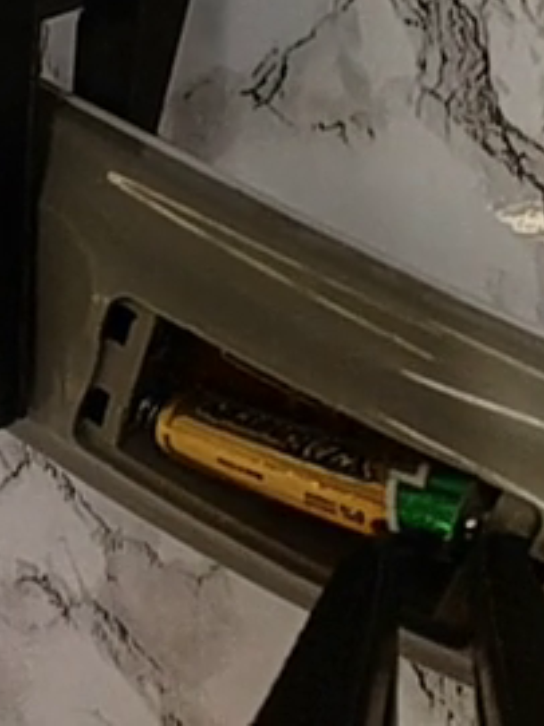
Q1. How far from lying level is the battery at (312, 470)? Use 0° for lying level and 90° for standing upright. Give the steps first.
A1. Ends: right (477, 519); left (151, 411)
Axis, left to right (right, down, forward): [0.88, 0.27, -0.40]
Up: [-0.41, 0.13, -0.90]
Result: 2°

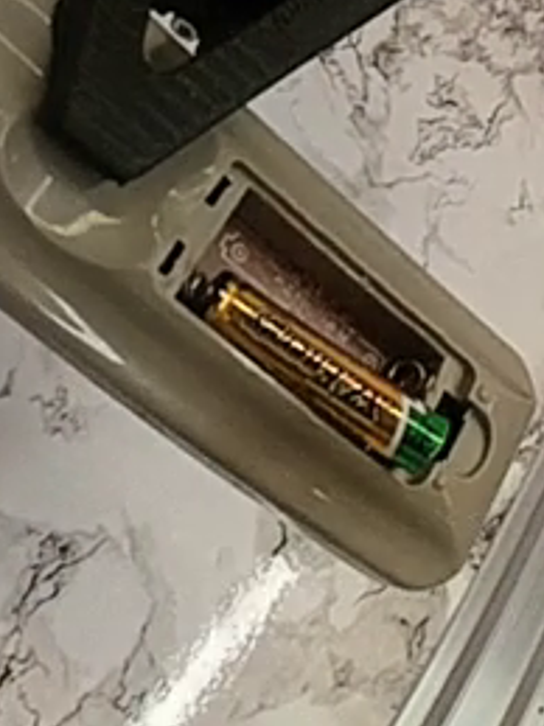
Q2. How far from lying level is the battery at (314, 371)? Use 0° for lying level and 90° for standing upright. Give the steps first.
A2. Ends: left (192, 280); right (438, 458)
Axis, right to left (right, down, forward): [-0.76, -0.56, -0.34]
Up: [0.51, -0.34, -0.79]
Result: 4°

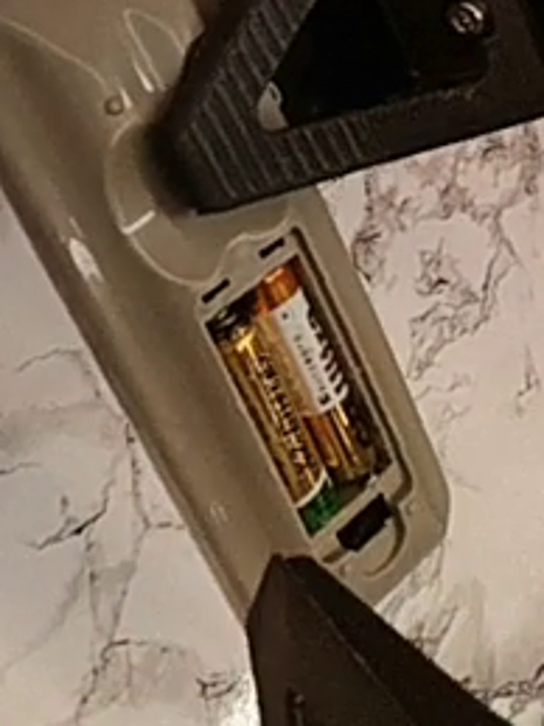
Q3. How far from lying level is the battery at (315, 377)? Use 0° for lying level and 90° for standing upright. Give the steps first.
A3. Ends: upper (268, 274); lower (361, 481)
Axis, lower to upper (right, down, forward): [-0.40, -0.81, -0.42]
Up: [0.47, -0.39, -0.79]
Result: 28°

